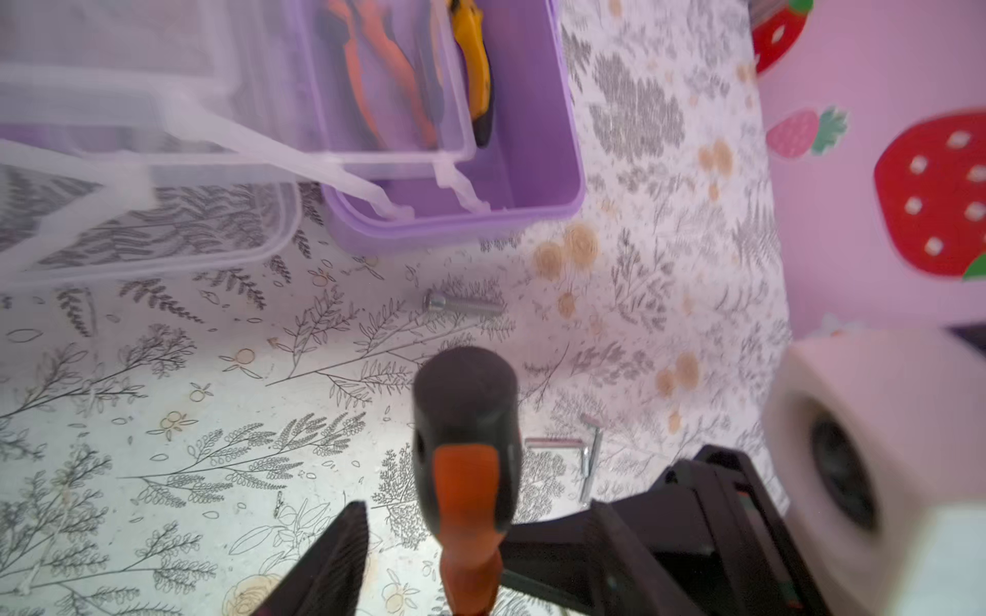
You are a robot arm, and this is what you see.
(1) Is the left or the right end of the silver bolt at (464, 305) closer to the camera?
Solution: Left.
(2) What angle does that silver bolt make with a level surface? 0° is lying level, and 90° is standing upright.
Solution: 3 degrees.
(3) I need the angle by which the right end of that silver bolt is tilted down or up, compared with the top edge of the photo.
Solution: Down by 9 degrees.
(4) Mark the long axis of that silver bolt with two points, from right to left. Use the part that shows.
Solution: (504, 311) and (424, 299)
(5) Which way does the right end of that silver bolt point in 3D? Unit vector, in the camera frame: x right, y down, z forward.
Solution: x=0.84, y=0.12, z=0.53
